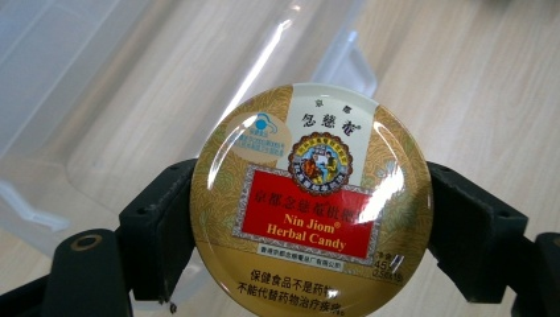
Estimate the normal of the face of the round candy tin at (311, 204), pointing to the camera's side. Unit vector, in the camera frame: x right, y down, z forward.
[-0.01, -0.05, -1.00]
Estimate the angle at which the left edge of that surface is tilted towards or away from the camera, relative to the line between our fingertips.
0°
